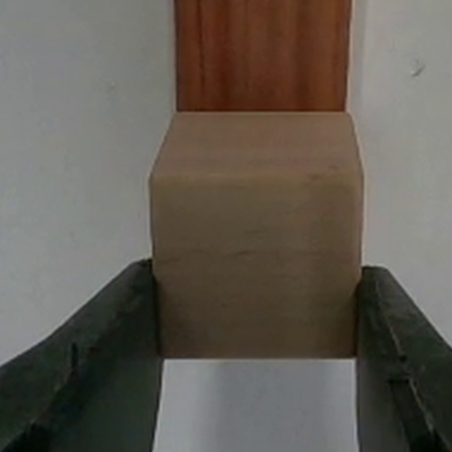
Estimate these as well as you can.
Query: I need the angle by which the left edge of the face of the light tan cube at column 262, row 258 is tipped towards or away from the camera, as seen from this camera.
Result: away by 1 deg
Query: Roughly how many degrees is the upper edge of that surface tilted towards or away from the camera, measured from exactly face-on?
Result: towards by 23 deg
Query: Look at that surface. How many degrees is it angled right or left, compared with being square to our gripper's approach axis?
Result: right by 2 deg
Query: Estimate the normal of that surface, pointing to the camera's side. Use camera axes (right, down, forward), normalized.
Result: (-0.05, 0.36, -0.93)
